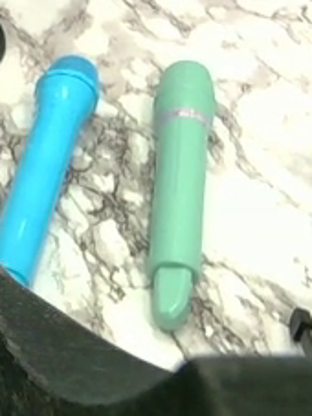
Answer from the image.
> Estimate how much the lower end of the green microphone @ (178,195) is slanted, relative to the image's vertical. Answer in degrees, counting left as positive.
4
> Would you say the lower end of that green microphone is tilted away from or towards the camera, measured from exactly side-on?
towards
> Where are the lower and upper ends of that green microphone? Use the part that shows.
(168,331) and (188,61)
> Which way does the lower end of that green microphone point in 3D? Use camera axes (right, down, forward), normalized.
[-0.08, 0.77, -0.63]
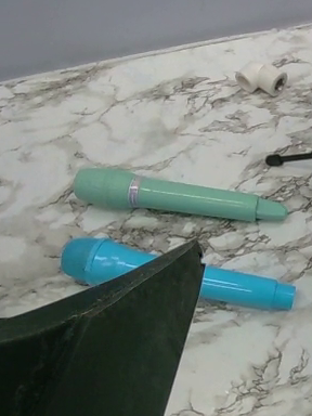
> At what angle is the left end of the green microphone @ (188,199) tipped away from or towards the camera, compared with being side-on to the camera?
13 degrees away
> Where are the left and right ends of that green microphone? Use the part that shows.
(73,183) and (287,213)
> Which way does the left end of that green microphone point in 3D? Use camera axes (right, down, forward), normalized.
[-0.95, -0.15, 0.28]
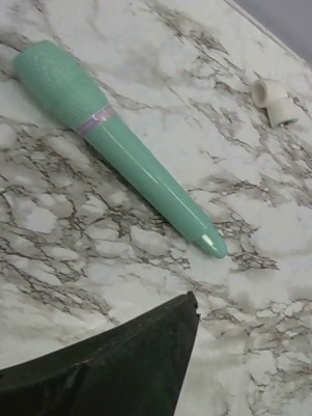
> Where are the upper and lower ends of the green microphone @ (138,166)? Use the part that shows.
(25,49) and (224,255)
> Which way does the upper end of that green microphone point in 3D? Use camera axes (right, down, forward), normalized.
[-0.66, -0.72, -0.21]
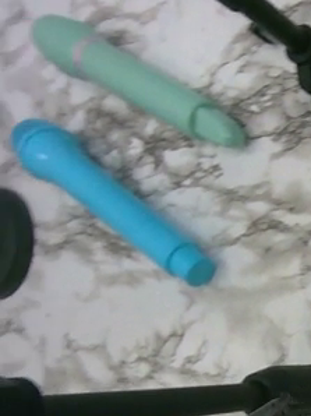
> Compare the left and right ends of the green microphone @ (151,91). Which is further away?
left
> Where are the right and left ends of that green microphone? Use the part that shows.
(245,143) and (32,25)
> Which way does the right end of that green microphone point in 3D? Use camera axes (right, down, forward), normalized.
[0.57, 0.39, -0.72]
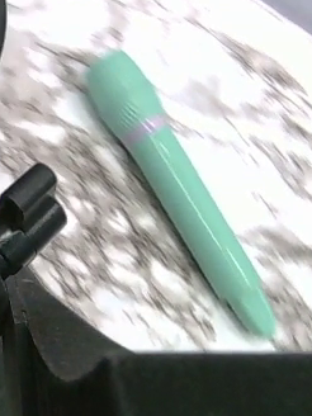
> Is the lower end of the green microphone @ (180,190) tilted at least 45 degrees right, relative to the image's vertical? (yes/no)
no
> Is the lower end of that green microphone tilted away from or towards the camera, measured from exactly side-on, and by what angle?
1 degree away
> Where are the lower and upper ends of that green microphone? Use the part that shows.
(268,337) and (100,58)
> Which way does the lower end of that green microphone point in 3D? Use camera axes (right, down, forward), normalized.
[0.49, 0.87, 0.02]
